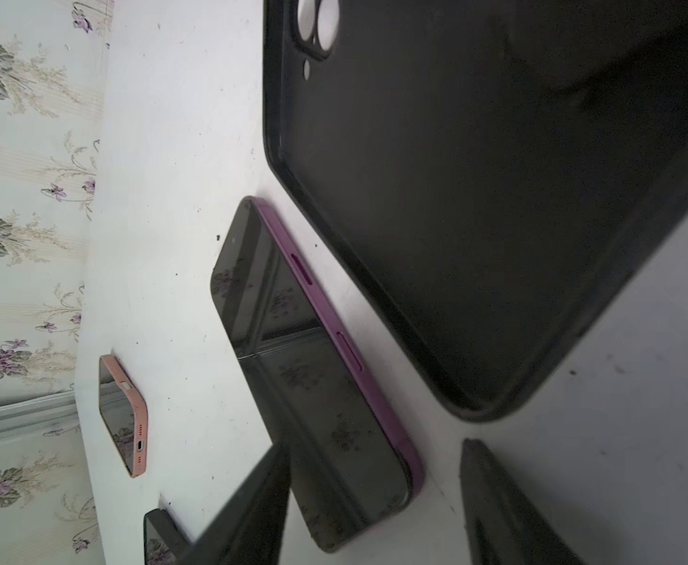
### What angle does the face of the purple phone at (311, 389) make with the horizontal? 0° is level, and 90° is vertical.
1°

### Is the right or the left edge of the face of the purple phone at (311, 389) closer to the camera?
right

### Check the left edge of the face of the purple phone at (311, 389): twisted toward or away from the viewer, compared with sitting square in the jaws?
away

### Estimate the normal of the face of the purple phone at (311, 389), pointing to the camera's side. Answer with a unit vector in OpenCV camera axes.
[-0.71, 0.01, -0.71]

